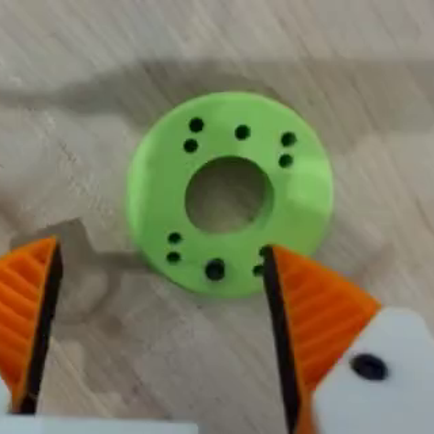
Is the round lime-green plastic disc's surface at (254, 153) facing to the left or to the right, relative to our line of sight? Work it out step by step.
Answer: Normal (right, down, forward): x=0.13, y=0.17, z=-0.98
Result: Right.
